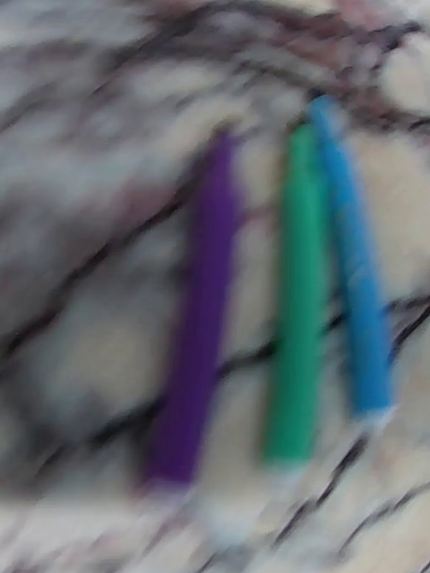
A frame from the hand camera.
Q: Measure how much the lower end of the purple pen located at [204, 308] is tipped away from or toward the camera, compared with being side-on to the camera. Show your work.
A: Ends: lower [169, 485]; upper [222, 130]
Axis, upper to lower (right, down, forward): (-0.13, 0.94, -0.30)
Result: Toward the camera by 17 degrees
